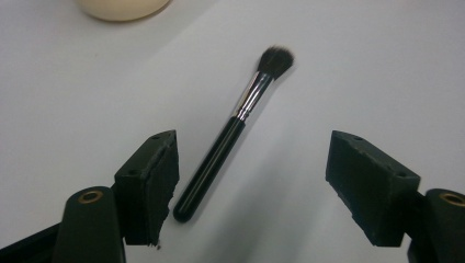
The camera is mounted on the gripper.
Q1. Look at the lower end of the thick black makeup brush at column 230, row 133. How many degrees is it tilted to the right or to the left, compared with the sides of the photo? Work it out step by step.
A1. Ends: lower column 177, row 220; upper column 282, row 46
Result: Left by 31°

